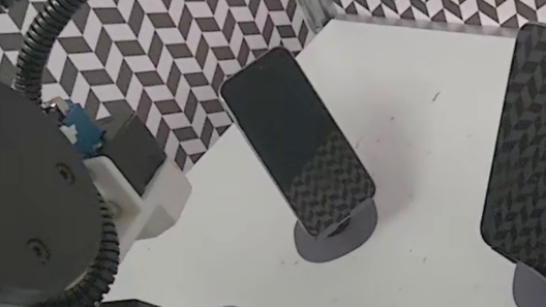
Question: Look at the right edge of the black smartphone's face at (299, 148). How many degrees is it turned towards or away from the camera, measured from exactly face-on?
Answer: 15° away

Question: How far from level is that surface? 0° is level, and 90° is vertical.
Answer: 60°

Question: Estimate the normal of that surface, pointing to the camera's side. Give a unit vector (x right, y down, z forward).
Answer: (0.22, -0.08, -0.97)

